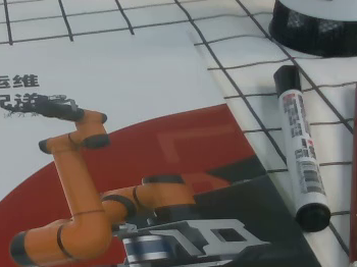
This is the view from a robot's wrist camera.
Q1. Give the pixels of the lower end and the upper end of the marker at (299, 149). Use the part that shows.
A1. (315, 231) and (283, 66)

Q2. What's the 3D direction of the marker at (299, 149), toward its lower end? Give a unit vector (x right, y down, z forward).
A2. (-0.02, 0.56, -0.83)

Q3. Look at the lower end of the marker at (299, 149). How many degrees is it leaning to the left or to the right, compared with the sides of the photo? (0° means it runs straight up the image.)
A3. to the right by 11°

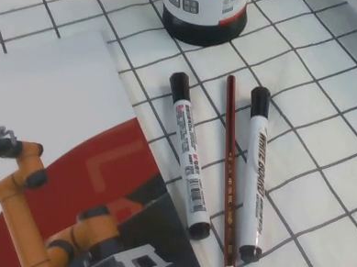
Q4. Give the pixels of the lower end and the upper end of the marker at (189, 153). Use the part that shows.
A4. (200, 239) and (179, 72)

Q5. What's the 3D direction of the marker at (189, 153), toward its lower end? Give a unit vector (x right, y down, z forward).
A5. (0.10, 0.81, -0.58)

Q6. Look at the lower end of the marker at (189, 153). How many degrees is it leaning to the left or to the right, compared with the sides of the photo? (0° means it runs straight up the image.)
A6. to the right by 7°

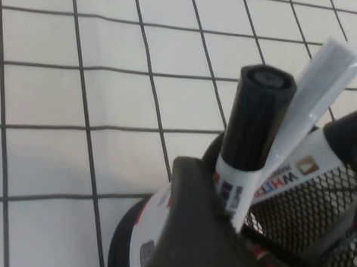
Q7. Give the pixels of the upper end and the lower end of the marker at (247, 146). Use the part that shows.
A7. (270, 66) and (224, 226)

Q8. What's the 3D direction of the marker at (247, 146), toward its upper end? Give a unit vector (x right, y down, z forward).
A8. (0.14, -0.77, -0.62)

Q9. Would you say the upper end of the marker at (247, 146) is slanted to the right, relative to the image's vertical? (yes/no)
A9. yes

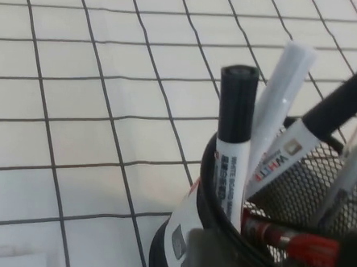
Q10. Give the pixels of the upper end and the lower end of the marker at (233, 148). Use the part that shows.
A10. (240, 65) and (226, 229)

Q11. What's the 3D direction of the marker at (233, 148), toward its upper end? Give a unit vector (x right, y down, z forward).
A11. (0.02, -0.90, -0.44)

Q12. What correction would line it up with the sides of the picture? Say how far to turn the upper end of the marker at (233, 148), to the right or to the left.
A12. turn it to the left by 5°

